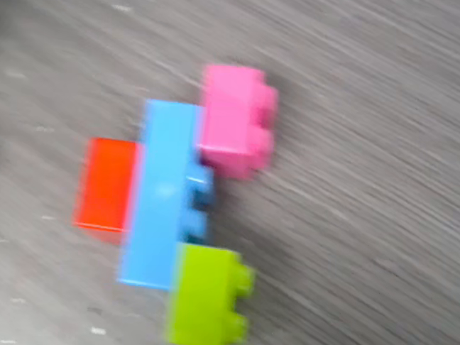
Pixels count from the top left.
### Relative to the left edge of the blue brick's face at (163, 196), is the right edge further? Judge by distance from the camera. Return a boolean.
false

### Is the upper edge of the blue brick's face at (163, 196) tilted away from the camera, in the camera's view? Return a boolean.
true

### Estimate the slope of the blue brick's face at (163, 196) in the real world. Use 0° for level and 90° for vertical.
2 degrees

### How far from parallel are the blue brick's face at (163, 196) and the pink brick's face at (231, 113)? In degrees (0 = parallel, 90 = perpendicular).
1 degree

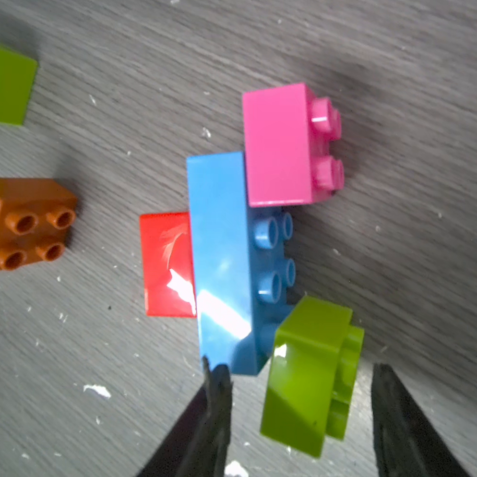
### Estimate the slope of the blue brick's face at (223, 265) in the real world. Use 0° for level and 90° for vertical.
4 degrees

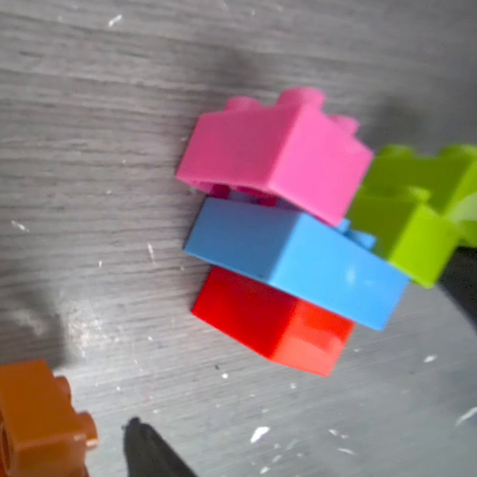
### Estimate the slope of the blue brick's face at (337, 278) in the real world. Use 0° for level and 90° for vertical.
3 degrees

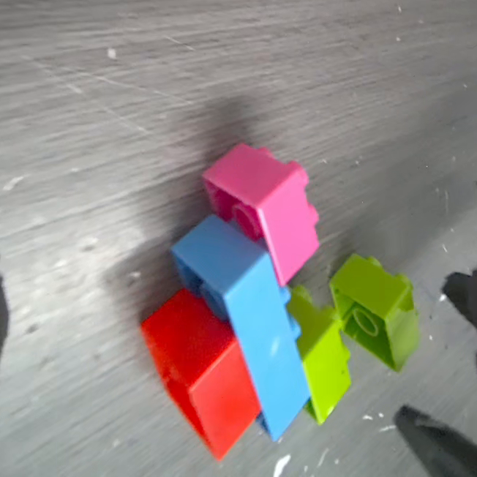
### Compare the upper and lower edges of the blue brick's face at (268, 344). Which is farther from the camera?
lower

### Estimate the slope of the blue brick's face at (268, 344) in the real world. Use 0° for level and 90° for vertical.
3 degrees

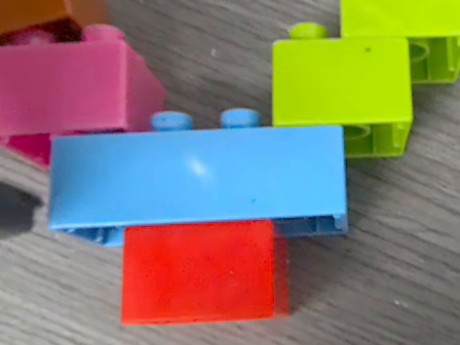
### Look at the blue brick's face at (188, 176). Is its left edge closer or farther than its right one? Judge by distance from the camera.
farther

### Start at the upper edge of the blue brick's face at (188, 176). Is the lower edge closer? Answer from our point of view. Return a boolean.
true

